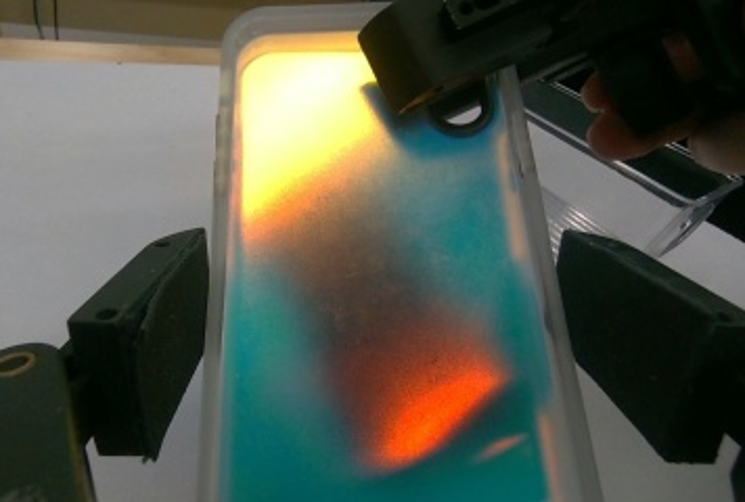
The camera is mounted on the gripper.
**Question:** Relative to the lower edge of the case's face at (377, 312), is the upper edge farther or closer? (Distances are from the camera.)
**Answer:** farther

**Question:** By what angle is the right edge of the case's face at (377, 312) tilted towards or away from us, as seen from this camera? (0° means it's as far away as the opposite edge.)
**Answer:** 3° away

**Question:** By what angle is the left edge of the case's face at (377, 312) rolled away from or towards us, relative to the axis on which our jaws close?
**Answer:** 2° away

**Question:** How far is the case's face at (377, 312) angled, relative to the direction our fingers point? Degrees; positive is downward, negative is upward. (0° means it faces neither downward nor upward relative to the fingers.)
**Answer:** -37

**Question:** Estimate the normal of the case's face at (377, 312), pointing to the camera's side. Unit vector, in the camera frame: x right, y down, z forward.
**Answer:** [0.04, -0.33, -0.94]

